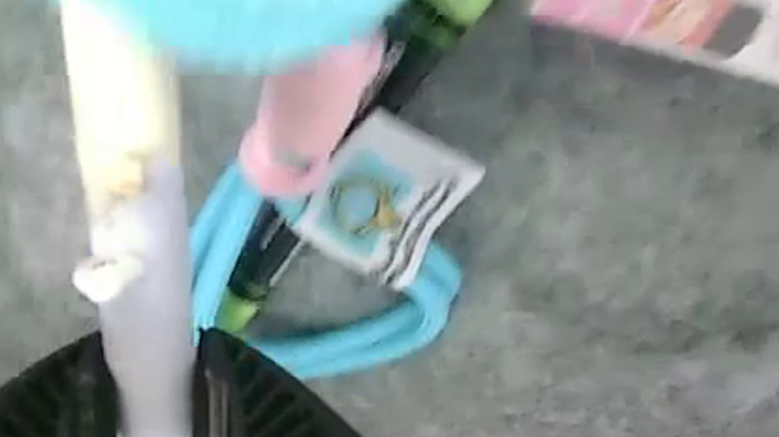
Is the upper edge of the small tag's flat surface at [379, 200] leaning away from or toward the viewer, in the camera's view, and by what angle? 32 degrees toward
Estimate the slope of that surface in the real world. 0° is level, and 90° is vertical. 3 degrees
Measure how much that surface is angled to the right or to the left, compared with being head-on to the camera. 11 degrees right
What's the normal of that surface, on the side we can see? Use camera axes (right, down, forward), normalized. [0.17, 0.55, -0.82]
